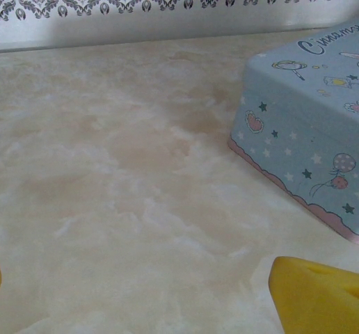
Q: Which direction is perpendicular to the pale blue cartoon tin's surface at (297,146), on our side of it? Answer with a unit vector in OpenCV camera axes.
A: x=-0.80, y=0.40, z=-0.45
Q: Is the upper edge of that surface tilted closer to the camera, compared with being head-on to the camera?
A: yes
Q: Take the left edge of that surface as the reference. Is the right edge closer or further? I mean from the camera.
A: closer
